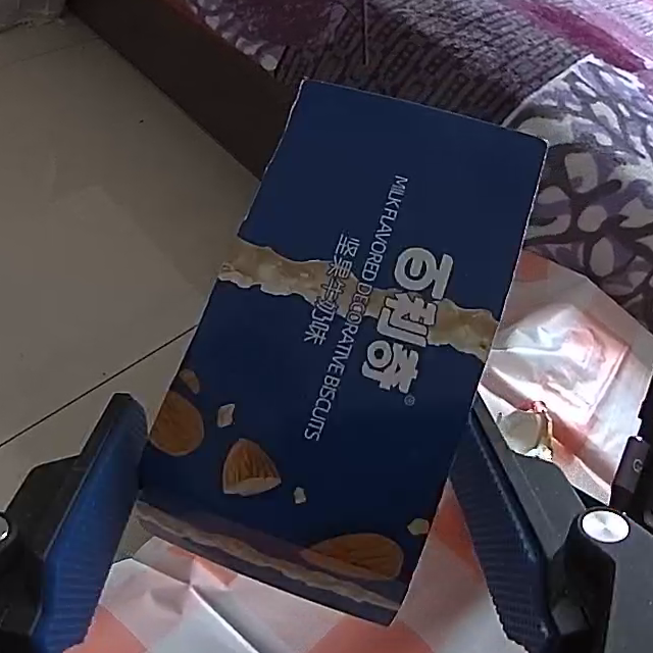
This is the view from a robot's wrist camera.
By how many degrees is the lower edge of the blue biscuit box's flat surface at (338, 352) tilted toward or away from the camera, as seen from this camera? toward by 10°
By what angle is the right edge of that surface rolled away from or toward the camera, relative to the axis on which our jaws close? toward by 8°
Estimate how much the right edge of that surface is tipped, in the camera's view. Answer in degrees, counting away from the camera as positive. -4
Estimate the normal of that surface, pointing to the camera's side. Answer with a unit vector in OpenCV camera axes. x=-0.08, y=-0.22, z=-0.97
